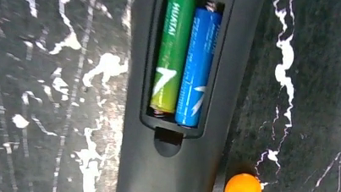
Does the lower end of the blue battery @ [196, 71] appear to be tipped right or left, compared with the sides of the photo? left
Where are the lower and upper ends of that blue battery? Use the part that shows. [186, 126] and [208, 9]
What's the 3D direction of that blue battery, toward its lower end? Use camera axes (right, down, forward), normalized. [-0.18, 0.97, 0.19]
